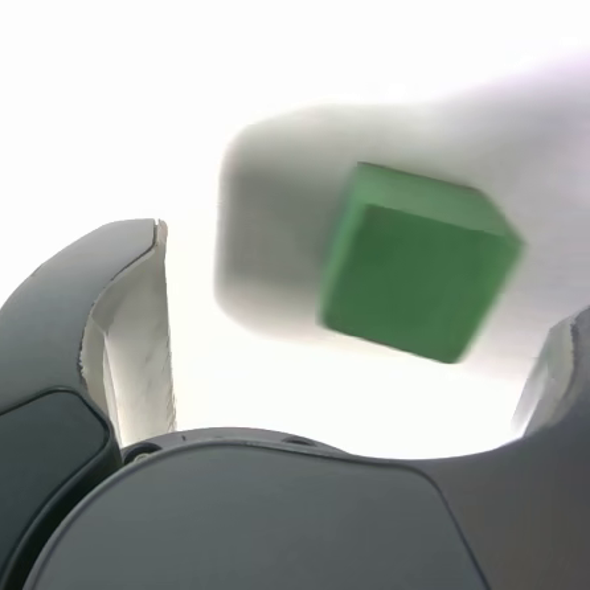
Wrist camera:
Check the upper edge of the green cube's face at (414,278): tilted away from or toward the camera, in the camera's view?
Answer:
Toward
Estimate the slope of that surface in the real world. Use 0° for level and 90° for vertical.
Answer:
2°
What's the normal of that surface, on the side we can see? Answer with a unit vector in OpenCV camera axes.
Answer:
[-0.06, 0.46, -0.89]
